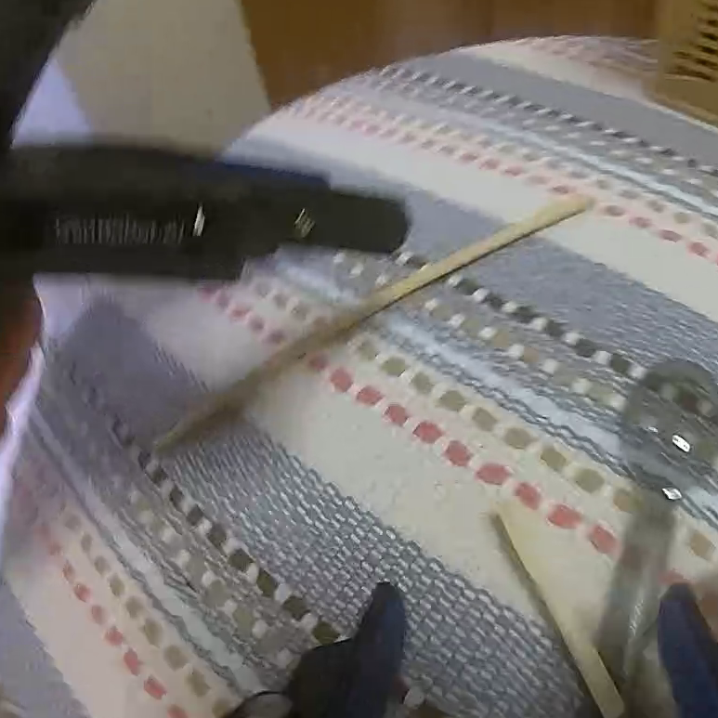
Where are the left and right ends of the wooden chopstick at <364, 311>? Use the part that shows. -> <154, 449> and <590, 197>
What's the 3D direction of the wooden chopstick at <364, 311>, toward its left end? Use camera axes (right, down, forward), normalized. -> x=-0.86, y=0.51, z=-0.06
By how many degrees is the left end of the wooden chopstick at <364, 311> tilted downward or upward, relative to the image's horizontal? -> Down by 30 degrees
